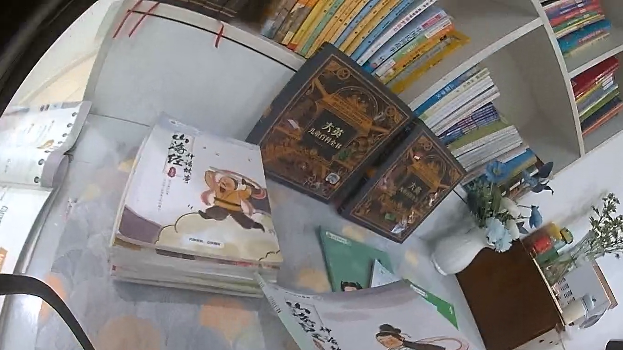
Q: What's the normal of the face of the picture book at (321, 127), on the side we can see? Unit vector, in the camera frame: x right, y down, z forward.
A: (0.20, 0.53, -0.82)
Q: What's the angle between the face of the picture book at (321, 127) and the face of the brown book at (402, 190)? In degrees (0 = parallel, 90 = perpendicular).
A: 8 degrees
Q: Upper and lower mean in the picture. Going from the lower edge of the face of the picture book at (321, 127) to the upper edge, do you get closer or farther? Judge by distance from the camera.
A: closer
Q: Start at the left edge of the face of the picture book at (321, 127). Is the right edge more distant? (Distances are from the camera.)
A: yep
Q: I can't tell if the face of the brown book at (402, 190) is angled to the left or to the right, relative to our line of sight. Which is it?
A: to the right
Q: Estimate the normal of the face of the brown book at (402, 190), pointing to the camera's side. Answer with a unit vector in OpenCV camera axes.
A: (0.29, 0.43, -0.86)
